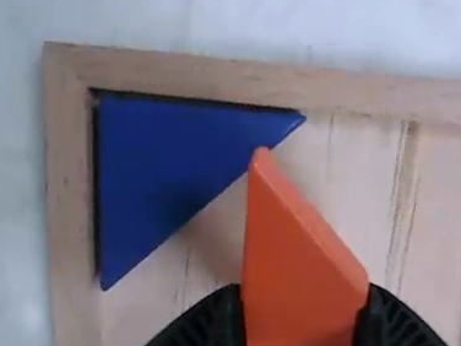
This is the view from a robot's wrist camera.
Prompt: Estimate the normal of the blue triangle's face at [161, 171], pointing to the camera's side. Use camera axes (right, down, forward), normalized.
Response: x=-0.13, y=0.06, z=-0.99

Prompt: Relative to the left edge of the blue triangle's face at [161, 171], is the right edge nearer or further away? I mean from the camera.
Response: nearer

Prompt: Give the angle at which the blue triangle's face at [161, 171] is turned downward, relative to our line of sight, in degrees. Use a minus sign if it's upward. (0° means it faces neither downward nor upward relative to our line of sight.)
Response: 4

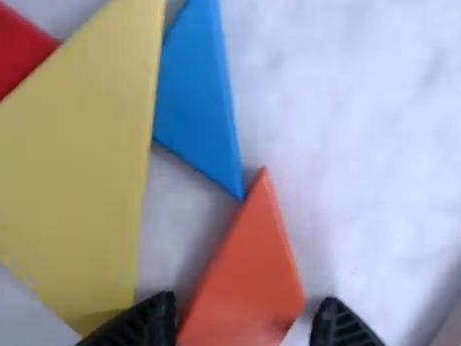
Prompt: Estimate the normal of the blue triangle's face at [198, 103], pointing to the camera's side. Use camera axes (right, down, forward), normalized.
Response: x=0.00, y=0.25, z=-0.97

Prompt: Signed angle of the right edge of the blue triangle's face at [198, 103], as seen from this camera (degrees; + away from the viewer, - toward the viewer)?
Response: -4

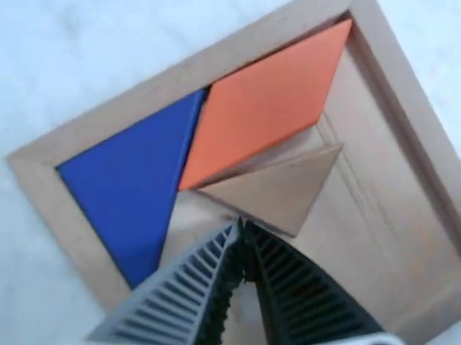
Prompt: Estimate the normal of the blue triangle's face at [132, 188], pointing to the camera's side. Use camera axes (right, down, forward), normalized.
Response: x=-0.05, y=0.03, z=-1.00

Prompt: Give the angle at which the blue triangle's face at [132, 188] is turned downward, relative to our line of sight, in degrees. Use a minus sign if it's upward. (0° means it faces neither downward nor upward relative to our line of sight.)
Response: 4

